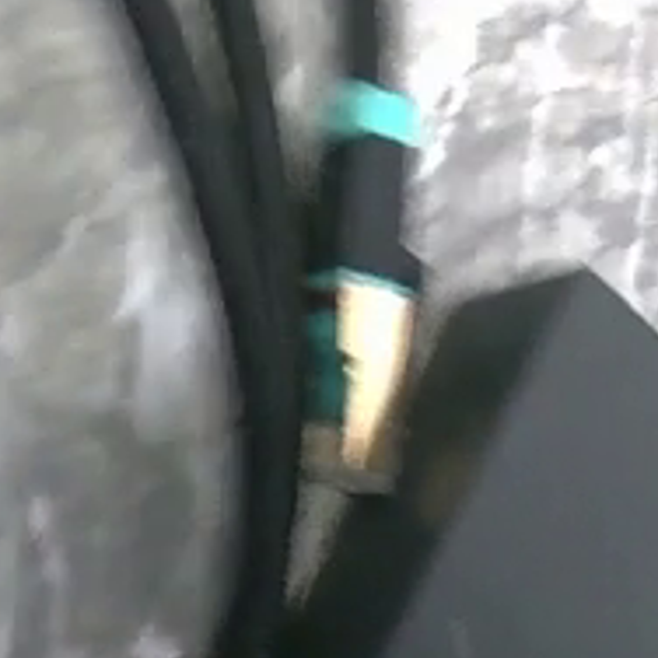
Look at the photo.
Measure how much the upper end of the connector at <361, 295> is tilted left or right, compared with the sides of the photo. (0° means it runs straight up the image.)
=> Right by 2°.
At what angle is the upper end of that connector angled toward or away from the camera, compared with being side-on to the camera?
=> Away by 15°.
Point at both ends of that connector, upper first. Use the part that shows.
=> <368, 85> and <353, 490>
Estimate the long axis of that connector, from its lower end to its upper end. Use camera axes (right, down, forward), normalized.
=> [0.04, -0.97, 0.23]
